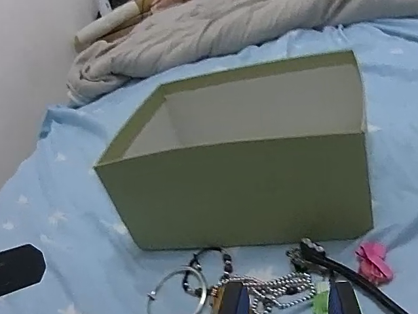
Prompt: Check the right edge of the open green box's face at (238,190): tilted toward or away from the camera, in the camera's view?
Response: Toward the camera

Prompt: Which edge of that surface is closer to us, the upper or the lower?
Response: The upper edge

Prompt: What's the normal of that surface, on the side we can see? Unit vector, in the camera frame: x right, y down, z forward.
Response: x=-0.29, y=0.52, z=-0.80

